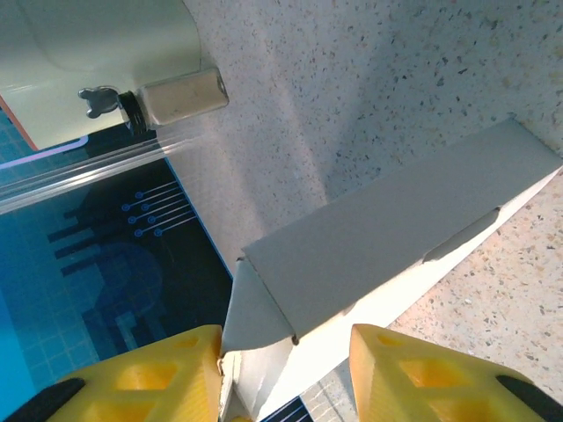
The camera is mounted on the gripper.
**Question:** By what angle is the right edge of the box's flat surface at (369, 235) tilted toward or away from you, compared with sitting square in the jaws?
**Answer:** away from me by 7 degrees

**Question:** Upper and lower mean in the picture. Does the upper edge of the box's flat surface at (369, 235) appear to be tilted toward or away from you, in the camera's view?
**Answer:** away from me

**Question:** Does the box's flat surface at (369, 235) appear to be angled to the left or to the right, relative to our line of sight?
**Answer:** to the right

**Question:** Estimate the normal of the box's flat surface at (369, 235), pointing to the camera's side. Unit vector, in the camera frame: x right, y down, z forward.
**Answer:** (0.11, -0.57, -0.81)

